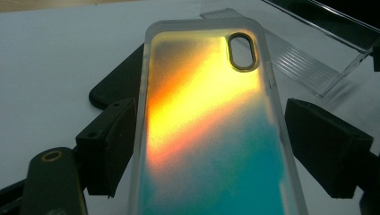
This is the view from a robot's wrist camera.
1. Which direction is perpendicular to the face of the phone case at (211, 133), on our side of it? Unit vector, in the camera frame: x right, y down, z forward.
[-0.06, -0.41, -0.91]
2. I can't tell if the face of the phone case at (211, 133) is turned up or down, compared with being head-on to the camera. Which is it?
up
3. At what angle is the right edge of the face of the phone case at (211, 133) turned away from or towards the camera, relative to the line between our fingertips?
towards by 3 degrees
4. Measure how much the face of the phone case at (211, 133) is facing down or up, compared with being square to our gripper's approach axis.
up by 42 degrees
